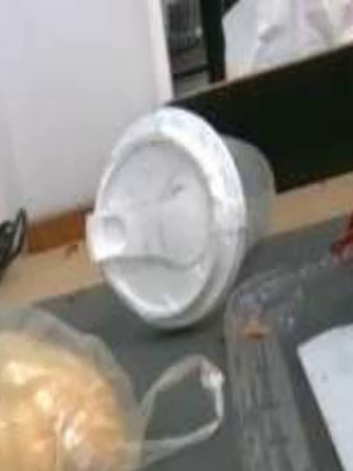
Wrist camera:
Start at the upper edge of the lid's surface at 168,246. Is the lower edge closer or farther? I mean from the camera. farther
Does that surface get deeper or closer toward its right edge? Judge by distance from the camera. closer
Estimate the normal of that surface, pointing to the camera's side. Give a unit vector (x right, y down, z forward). [-0.34, 0.15, -0.93]
